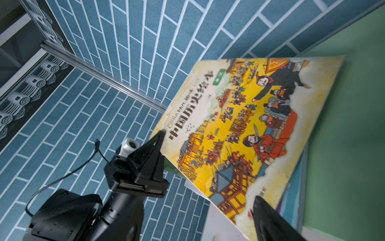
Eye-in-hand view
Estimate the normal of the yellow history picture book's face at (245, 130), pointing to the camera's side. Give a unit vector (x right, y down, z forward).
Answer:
[-0.56, -0.48, -0.67]
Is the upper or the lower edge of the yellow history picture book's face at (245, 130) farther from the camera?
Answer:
the upper edge
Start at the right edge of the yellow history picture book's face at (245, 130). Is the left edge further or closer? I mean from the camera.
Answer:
further
